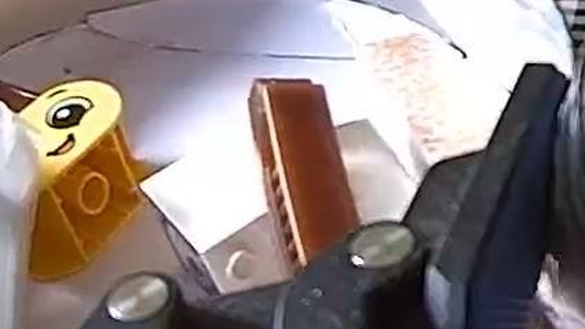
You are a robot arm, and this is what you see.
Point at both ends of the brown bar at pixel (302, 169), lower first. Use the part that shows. (328, 263) and (281, 75)
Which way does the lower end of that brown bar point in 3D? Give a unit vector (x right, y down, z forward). (0.19, 0.89, -0.42)
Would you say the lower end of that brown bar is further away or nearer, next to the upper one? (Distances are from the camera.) Nearer
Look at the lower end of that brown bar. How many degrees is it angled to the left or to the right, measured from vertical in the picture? Right by 14°
